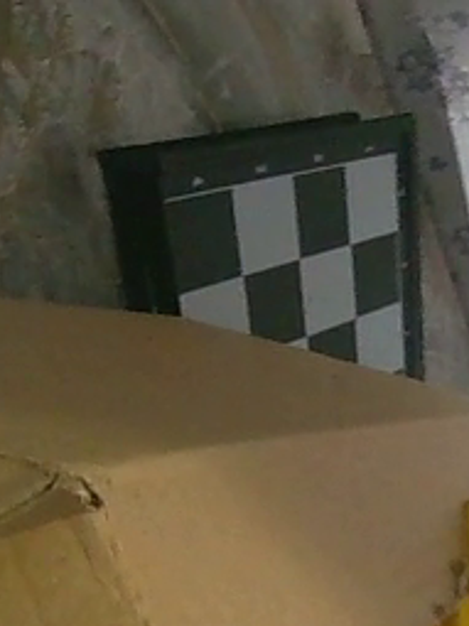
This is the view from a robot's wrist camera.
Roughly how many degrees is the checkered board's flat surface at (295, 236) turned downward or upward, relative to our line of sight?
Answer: Down by 6 deg.
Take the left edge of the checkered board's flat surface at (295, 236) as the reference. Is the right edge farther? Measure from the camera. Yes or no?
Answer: Yes.
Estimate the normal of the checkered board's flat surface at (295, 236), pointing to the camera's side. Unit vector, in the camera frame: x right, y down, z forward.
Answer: [0.68, 0.11, -0.72]
